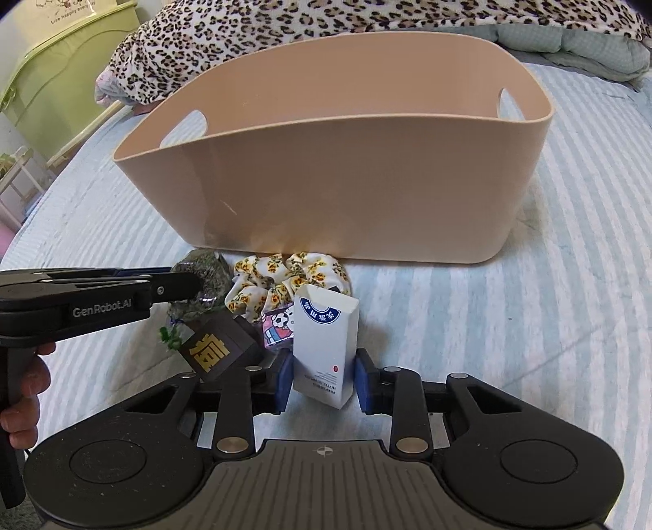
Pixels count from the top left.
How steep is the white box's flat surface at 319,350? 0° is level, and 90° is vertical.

46°

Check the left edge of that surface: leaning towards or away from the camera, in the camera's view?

away

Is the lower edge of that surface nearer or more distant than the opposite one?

more distant

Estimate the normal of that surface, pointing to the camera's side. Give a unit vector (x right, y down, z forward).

(-0.46, 0.19, -0.87)

